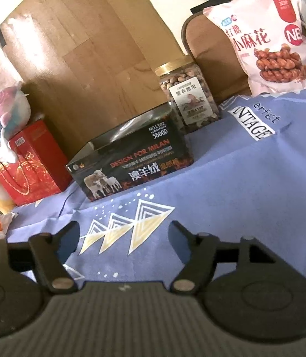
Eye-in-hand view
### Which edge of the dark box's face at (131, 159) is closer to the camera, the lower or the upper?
The upper edge

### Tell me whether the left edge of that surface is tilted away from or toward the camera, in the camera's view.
Away from the camera

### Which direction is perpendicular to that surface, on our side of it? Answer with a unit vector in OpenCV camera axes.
(-0.10, 0.51, -0.85)

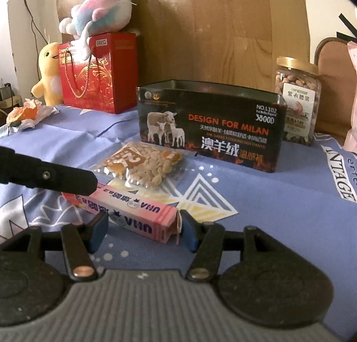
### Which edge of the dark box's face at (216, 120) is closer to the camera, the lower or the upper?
The upper edge

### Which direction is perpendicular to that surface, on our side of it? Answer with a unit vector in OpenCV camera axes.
(-0.43, 0.46, -0.78)

